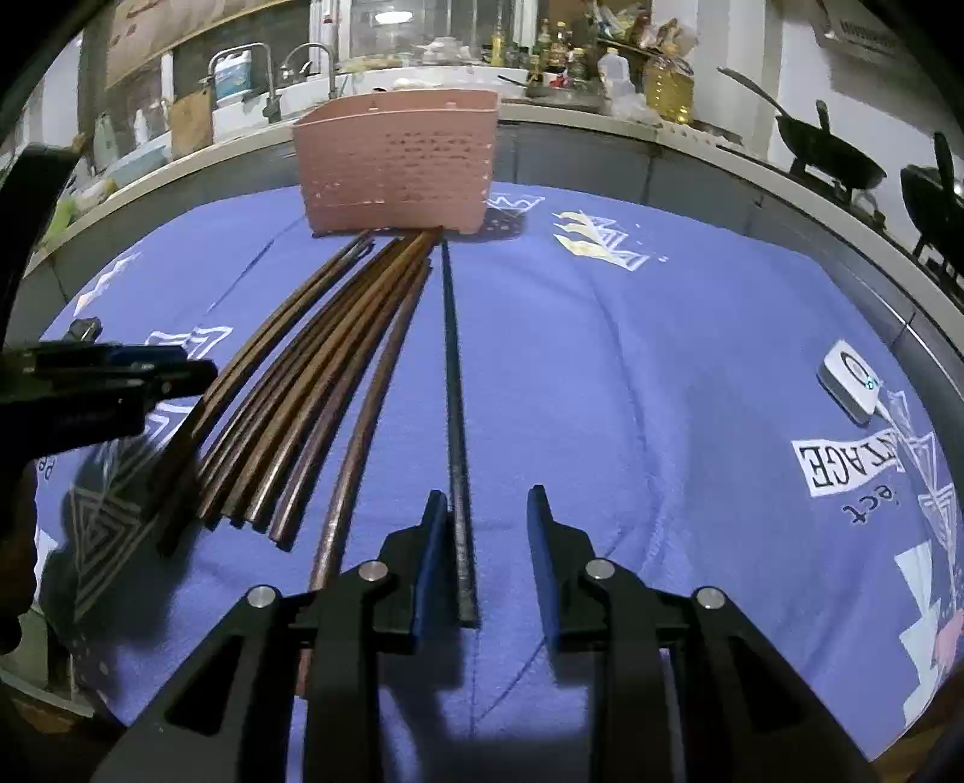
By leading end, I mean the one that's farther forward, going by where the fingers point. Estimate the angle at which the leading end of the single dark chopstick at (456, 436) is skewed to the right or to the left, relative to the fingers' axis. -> 7° left
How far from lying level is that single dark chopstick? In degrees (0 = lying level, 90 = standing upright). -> 1°
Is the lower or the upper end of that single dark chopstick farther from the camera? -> upper
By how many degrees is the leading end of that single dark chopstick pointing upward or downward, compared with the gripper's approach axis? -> 37° up
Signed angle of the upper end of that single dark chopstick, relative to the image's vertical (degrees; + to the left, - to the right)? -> 3
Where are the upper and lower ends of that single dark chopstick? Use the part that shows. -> (447, 243) and (470, 628)
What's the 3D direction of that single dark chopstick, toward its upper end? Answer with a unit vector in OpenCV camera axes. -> (-0.09, -0.74, 0.66)
